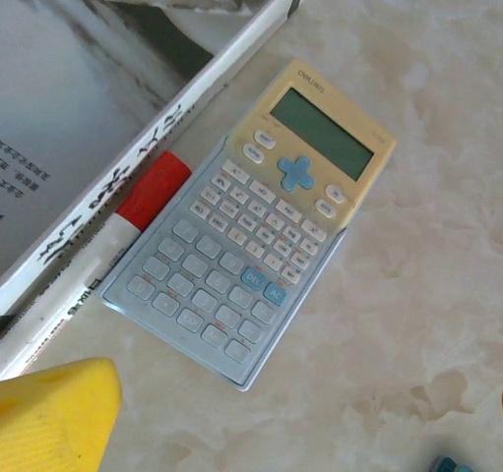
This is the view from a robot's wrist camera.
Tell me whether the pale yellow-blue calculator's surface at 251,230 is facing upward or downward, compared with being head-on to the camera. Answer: upward
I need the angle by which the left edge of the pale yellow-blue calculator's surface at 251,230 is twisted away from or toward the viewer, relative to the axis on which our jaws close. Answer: toward the viewer by 19 degrees
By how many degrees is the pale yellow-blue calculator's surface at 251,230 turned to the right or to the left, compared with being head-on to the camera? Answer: to the right by 11 degrees
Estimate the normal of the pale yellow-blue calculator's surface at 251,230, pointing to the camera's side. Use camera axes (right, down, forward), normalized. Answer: (0.19, -0.19, -0.96)
